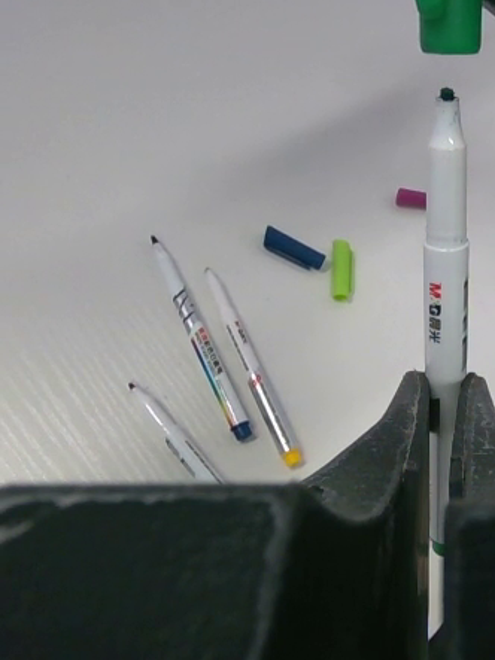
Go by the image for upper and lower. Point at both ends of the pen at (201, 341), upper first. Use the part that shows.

(153, 235) and (246, 442)

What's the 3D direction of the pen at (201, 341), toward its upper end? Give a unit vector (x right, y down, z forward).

(-0.38, -0.85, 0.38)

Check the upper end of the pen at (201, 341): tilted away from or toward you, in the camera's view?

away

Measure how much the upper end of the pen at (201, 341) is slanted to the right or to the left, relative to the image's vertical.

left by 24°

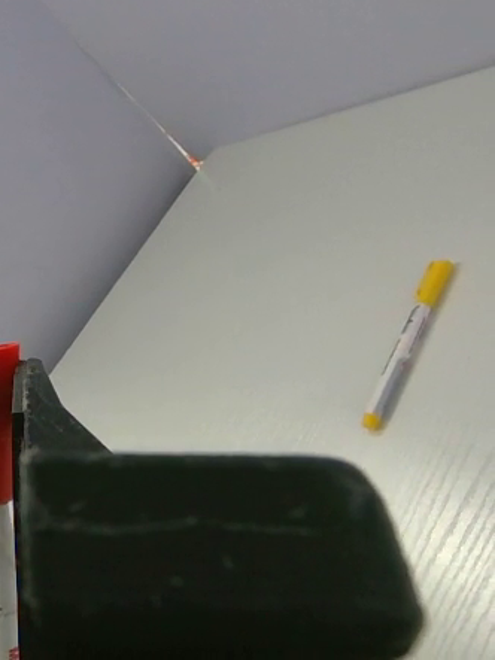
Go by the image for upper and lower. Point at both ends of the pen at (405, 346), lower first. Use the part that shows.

(367, 429) and (445, 260)

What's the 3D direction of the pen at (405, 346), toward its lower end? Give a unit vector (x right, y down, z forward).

(-0.43, 0.80, -0.43)

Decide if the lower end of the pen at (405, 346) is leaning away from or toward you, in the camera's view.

toward

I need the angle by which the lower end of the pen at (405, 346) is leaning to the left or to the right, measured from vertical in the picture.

left by 25°

